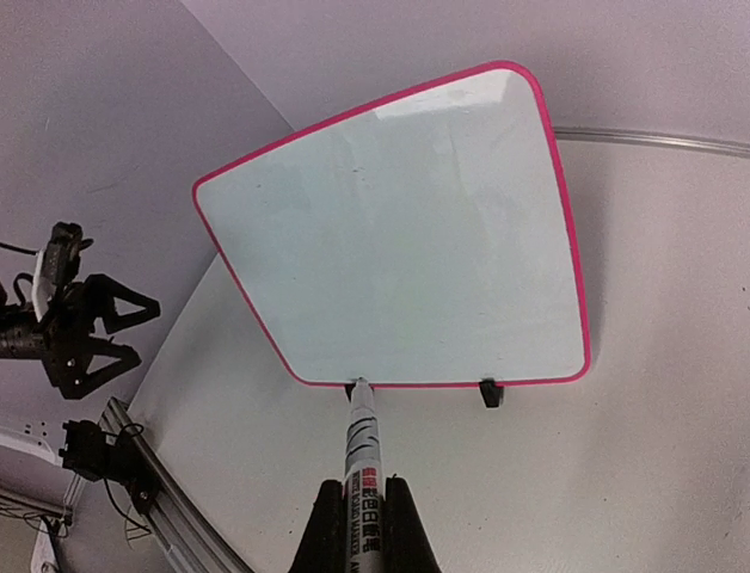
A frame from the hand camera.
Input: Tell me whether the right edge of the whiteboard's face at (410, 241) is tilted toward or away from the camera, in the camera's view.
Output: toward
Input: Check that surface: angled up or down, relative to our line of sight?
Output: down
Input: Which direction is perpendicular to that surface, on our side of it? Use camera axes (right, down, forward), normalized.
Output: (-0.38, 0.57, -0.73)
